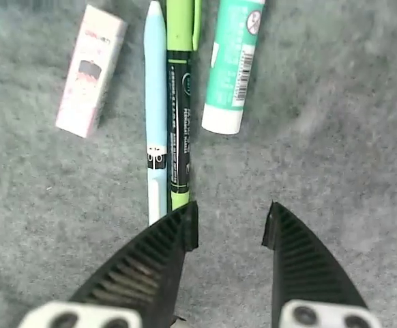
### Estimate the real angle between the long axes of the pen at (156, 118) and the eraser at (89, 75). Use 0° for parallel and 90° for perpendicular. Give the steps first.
Ends: lower (157, 224); upper (154, 0)
Axis, upper to lower (right, down, forward): (-0.03, 0.94, 0.35)
Other ends: upper (107, 12); lower (72, 134)
Other axis, lower to upper: (0.36, -0.90, -0.26)
Result: 20 deg

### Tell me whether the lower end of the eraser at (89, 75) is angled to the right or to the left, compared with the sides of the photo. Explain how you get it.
Ends: lower (72, 134); upper (107, 12)
Result: to the left

